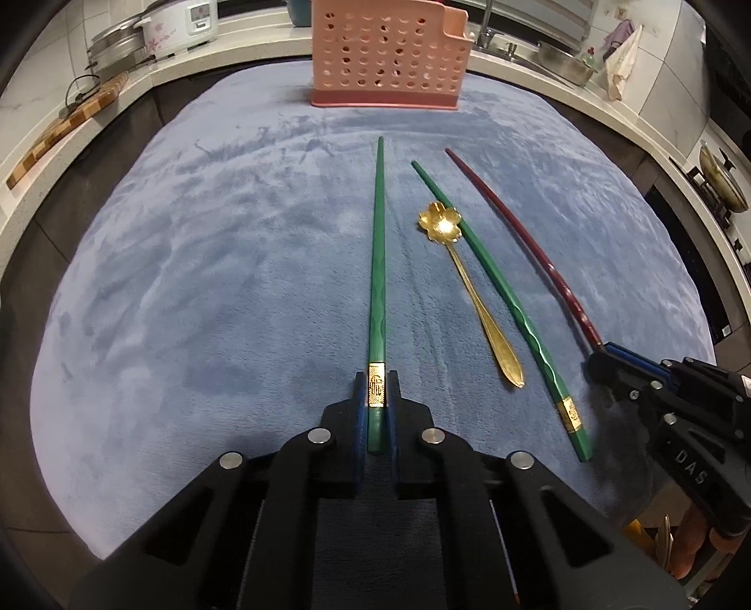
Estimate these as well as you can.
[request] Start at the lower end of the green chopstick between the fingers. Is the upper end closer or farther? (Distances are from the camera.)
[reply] farther
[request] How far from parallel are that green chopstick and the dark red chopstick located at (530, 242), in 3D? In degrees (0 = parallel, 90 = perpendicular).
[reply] 23 deg
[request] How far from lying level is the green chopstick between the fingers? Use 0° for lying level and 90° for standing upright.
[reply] 0 deg
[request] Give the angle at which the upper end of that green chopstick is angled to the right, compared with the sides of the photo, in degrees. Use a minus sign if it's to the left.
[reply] 1
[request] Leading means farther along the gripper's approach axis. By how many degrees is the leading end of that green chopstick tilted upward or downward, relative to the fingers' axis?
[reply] 45 deg upward
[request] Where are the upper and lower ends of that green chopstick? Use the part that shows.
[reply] (380, 136) and (375, 453)
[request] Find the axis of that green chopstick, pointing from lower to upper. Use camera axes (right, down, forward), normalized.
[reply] (0.02, -0.87, 0.49)
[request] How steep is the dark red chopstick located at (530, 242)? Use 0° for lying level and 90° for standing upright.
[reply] 1 deg
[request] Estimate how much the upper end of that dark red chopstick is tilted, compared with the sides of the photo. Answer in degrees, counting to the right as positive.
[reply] -38
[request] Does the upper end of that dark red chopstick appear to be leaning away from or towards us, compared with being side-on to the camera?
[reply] away from us
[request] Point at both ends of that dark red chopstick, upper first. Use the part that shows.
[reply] (445, 149) and (599, 348)
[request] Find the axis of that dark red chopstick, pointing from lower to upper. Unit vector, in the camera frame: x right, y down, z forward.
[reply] (-0.37, -0.82, 0.45)
